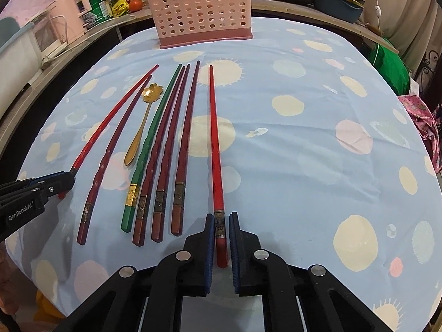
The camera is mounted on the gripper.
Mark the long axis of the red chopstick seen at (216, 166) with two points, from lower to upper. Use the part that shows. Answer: (223, 268) and (210, 65)
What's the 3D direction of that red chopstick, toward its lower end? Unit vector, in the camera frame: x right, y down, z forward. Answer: [0.07, 0.85, -0.52]
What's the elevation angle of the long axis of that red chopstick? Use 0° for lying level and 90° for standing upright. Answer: 0 degrees.
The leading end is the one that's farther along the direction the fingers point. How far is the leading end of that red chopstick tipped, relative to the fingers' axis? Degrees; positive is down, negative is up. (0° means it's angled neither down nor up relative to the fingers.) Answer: -46
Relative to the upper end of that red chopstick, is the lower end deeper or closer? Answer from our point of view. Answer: Closer.
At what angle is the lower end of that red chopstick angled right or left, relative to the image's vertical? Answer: 3 degrees right.
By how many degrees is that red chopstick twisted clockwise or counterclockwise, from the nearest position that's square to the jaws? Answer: 6 degrees counterclockwise.
